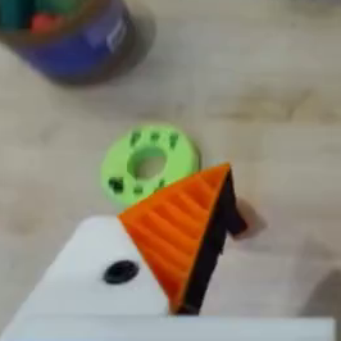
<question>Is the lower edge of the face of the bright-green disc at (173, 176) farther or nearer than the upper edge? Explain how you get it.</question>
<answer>Normal (right, down, forward): (-0.33, -0.42, -0.84)
Result: Nearer.</answer>
